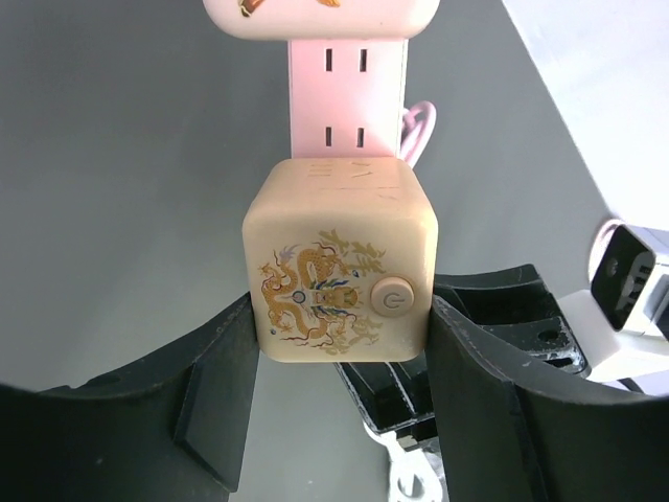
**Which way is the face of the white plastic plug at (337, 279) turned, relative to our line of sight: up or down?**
Down.

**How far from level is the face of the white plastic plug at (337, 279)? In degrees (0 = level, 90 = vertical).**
37°.

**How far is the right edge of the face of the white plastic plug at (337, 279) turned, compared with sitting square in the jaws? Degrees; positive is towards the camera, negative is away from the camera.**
-2

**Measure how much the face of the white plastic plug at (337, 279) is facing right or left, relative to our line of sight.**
Right by 1°.

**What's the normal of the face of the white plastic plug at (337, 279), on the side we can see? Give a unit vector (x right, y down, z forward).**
(0.01, 0.41, -0.91)

